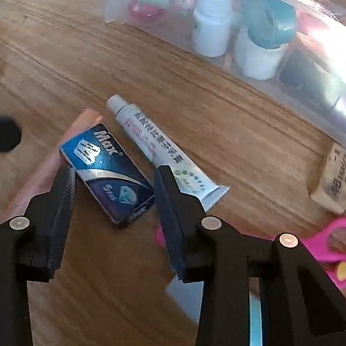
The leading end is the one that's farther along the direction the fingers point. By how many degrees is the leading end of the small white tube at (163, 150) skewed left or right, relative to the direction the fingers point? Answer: 36° left
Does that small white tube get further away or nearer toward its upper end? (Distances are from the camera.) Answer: further away
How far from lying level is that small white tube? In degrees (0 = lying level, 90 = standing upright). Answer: 2°
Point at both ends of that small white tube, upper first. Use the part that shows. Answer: (110, 97) and (215, 203)
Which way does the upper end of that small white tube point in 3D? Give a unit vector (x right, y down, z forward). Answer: x=-0.65, y=-0.69, z=0.32
